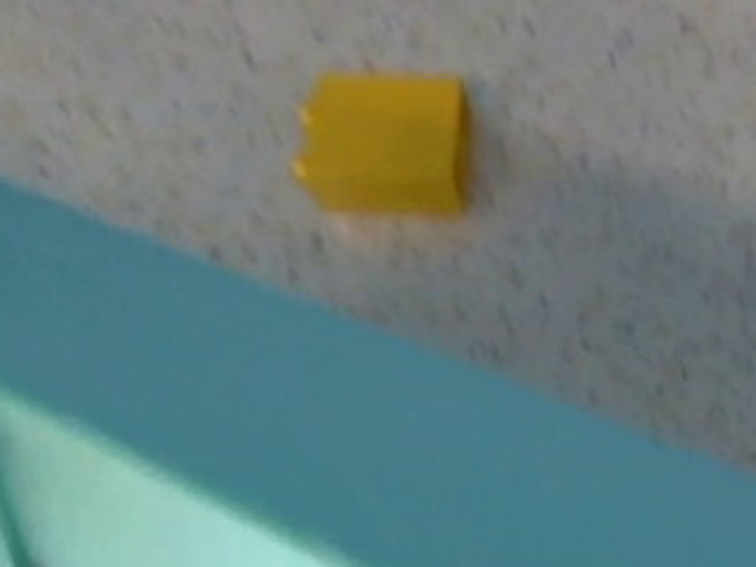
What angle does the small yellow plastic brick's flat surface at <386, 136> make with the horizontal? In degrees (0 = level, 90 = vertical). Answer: 2 degrees
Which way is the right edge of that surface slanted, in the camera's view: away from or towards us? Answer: towards
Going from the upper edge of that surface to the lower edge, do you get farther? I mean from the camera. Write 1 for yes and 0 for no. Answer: 0
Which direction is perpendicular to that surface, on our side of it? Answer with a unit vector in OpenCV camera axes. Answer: [-0.28, -0.51, -0.81]
